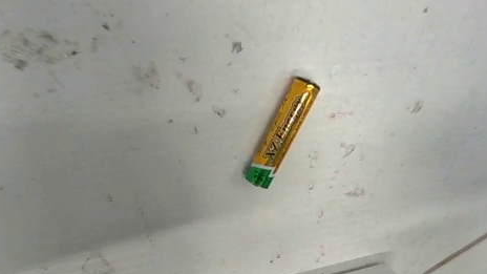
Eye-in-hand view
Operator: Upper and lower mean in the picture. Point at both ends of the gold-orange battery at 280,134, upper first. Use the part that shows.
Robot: 308,80 and 254,184
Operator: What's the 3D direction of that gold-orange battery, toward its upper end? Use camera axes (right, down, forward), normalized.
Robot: (0.45, -0.89, -0.07)
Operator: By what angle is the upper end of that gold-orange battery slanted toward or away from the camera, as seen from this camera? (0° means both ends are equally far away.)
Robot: toward by 2 degrees
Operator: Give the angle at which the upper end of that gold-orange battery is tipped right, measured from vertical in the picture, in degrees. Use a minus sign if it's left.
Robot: 28
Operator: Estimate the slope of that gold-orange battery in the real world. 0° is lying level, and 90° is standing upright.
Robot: 0 degrees
